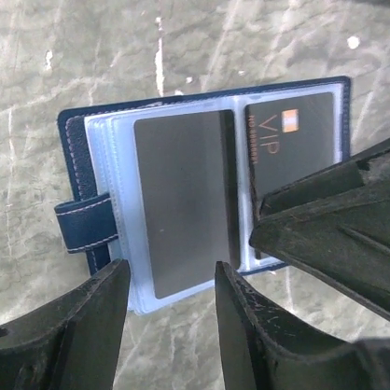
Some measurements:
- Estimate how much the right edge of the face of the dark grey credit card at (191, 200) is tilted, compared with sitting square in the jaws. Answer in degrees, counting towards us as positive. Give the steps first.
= Normal (right, down, forward): [0.49, 0.18, -0.85]
Line between the fingertips: [1.00, 0.00, 0.00]
Result: -29
